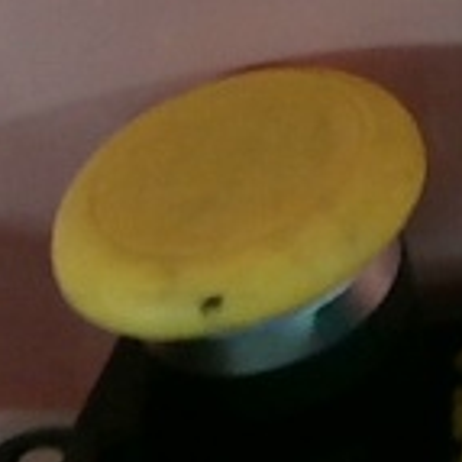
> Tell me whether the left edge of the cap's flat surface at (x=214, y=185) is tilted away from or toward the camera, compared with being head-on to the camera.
away from the camera
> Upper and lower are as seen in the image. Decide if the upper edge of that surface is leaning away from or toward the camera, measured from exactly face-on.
away from the camera
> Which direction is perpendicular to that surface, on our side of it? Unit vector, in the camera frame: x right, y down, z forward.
[-0.28, -0.67, -0.69]
